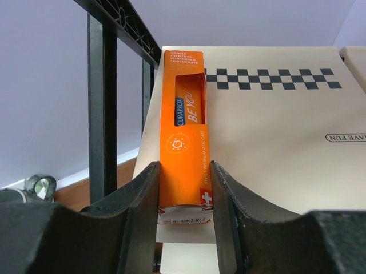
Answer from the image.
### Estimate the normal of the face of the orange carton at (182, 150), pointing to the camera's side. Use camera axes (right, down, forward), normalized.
x=-0.01, y=-0.58, z=-0.81

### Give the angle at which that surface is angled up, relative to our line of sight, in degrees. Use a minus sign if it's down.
32

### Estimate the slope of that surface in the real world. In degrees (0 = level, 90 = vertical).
4 deg.

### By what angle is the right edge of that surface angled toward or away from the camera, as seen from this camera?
Toward by 1 deg.

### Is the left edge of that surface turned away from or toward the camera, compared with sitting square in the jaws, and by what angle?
Toward by 1 deg.

